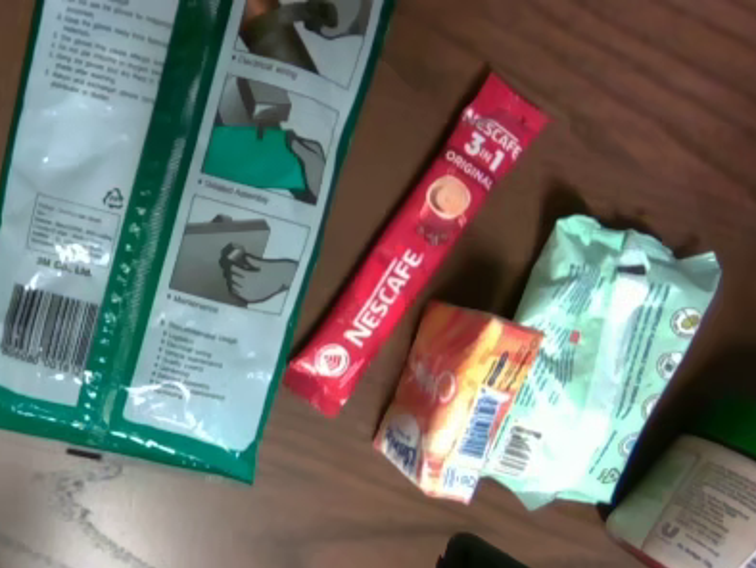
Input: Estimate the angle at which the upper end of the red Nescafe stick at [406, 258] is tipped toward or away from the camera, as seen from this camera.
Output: 9° away.
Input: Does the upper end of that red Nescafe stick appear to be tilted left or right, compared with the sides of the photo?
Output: Right.
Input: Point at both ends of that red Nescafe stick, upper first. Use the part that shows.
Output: [520, 89] and [307, 402]
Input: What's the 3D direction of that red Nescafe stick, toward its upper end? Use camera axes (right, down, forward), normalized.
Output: x=0.54, y=-0.84, z=0.09
